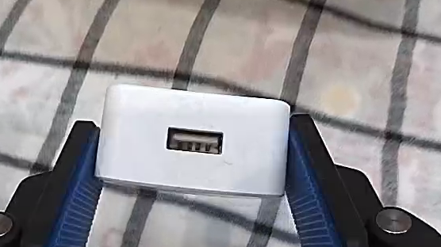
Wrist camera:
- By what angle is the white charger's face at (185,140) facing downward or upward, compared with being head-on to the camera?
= up by 2°
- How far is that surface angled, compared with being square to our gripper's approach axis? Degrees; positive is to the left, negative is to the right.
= 1
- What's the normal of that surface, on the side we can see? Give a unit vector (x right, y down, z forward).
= (0.05, -0.07, -1.00)
